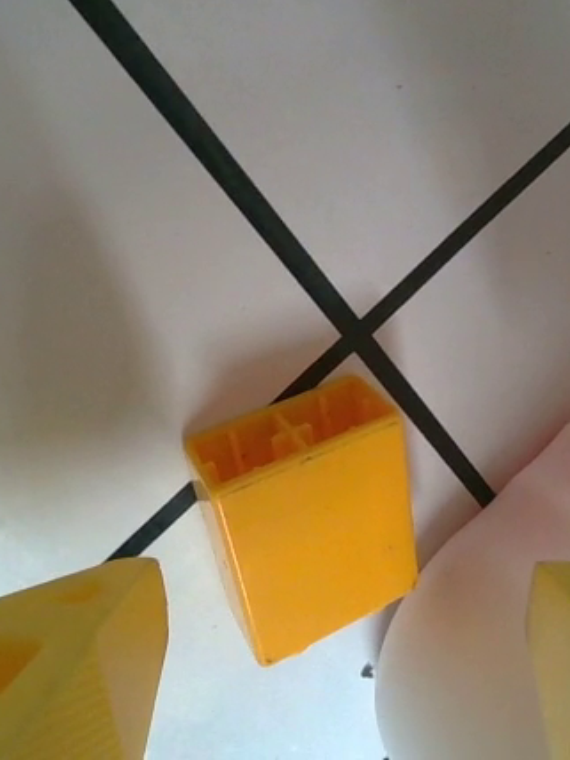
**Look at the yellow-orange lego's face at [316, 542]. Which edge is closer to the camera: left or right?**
The left edge.

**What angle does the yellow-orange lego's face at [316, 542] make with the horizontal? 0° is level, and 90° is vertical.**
2°.

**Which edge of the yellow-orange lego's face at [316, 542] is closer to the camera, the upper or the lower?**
The upper edge.

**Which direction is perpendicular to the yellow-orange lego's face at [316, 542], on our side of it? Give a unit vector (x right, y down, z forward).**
(0.40, 0.45, -0.80)

